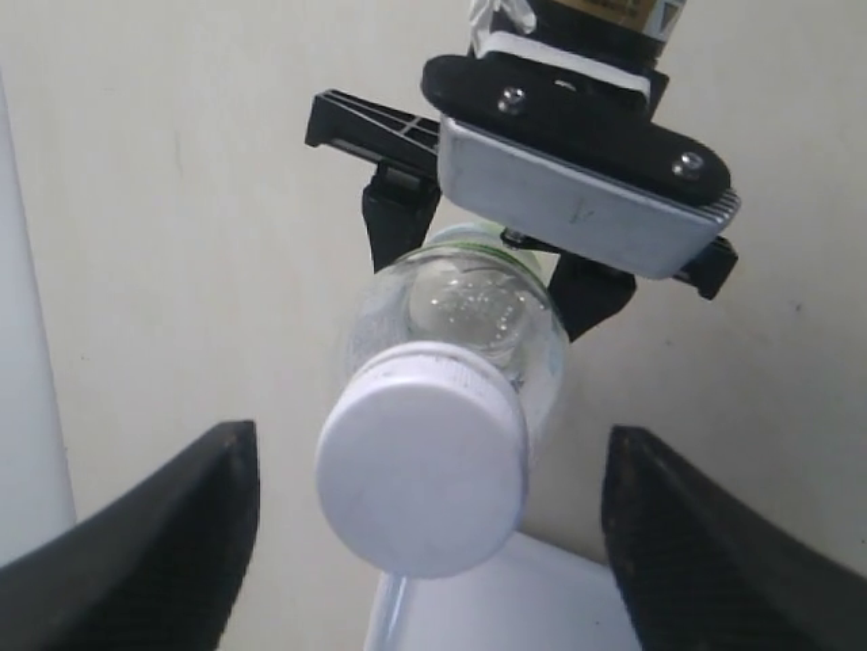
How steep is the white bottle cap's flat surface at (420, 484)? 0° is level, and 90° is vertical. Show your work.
Normal (right, down, forward): [-0.23, 0.10, -0.97]
Up: [-0.36, 0.04, -0.93]
Result: 9°

